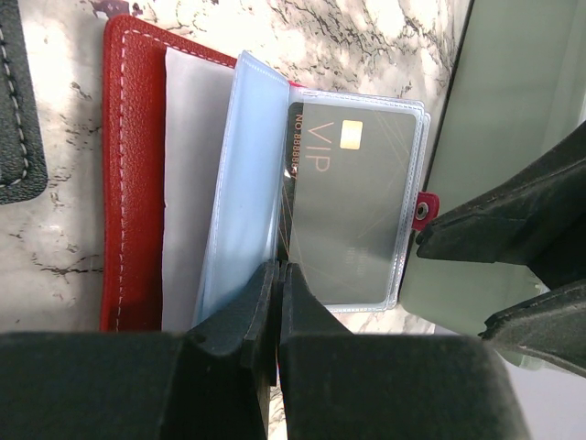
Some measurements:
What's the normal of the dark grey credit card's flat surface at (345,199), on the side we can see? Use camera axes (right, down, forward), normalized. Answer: x=0.25, y=0.23, z=-0.94
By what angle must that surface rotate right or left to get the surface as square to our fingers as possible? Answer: turn it 18° left
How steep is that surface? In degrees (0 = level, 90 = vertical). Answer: 41°
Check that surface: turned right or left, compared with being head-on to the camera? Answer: right
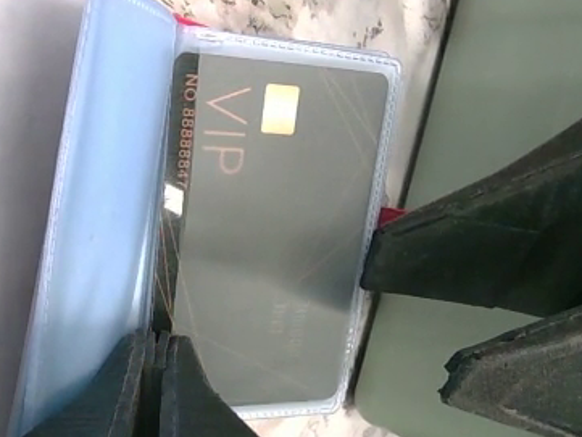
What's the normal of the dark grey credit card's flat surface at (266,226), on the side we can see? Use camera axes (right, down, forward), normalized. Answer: x=0.54, y=0.23, z=-0.81
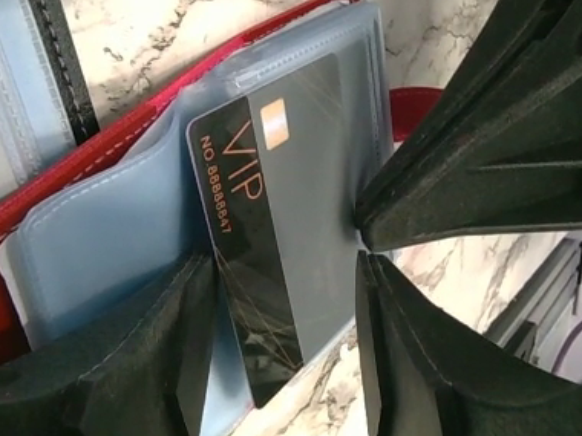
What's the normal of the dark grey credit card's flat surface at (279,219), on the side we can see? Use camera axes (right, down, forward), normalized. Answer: x=0.75, y=0.23, z=-0.62
